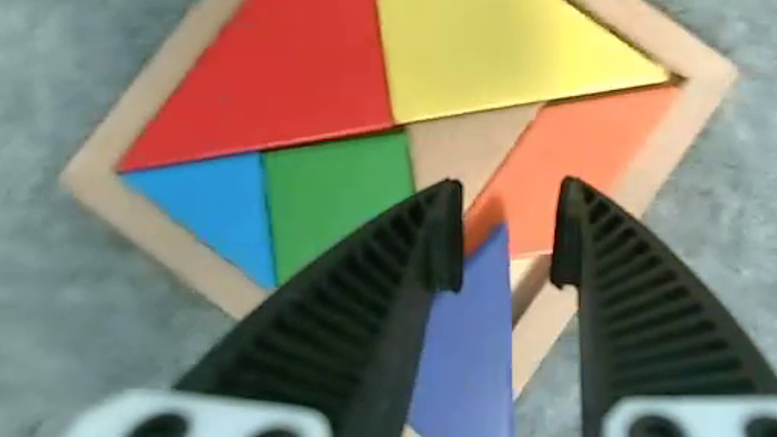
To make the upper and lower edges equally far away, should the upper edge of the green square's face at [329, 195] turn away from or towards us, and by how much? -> Turn it 7 deg away from us
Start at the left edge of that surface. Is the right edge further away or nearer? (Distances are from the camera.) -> Nearer
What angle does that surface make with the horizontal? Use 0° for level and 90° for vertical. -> 3 deg
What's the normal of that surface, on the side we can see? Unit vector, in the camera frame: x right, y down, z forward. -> (-0.15, 0.16, -0.98)
